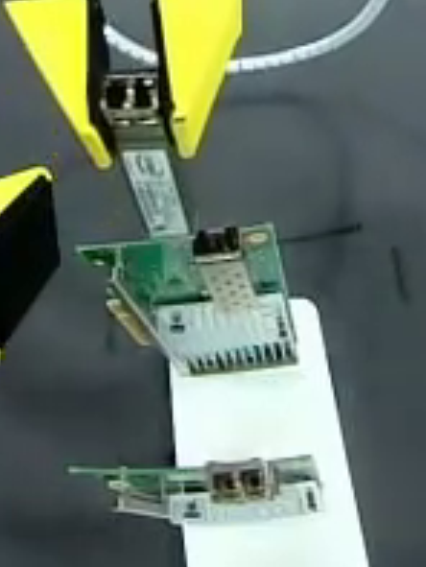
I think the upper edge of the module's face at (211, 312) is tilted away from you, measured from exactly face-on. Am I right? No.
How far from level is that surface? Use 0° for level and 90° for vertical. 89°.
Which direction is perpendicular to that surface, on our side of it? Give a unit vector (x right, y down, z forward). [0.08, 0.89, -0.44]
